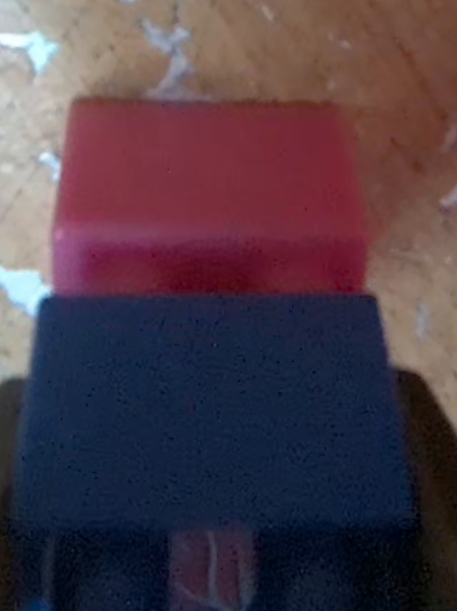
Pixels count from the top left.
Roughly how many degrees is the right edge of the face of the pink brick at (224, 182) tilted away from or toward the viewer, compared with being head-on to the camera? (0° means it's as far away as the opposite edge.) Away by 5 degrees
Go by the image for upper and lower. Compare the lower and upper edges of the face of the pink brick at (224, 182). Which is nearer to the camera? Lower
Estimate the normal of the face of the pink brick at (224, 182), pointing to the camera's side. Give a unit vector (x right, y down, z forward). (0.07, -0.61, -0.79)
